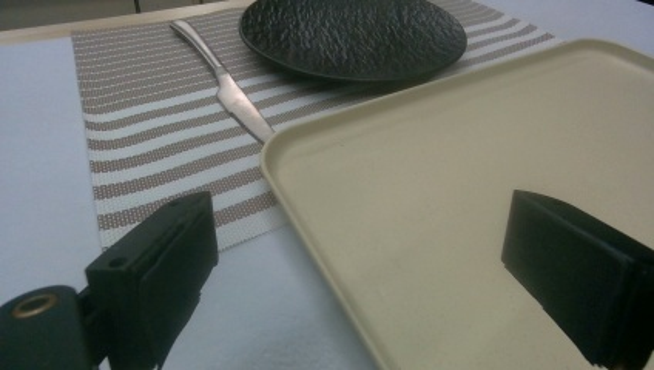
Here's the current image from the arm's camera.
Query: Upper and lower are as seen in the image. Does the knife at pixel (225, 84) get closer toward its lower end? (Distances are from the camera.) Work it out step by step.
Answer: Ends: lower (264, 142); upper (180, 16)
Axis, upper to lower (right, down, forward): [0.51, 0.67, -0.54]
Result: yes
